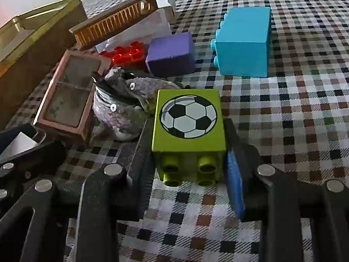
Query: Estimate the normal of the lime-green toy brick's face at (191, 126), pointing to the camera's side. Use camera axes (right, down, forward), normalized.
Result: (-0.05, -0.56, -0.82)
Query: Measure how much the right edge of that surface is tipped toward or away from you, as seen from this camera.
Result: 0°
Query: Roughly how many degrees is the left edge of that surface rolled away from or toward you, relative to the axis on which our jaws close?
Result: away from me by 1°
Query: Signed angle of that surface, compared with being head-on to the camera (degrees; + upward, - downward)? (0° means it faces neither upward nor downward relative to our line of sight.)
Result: 35
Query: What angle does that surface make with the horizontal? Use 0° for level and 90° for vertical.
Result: 12°
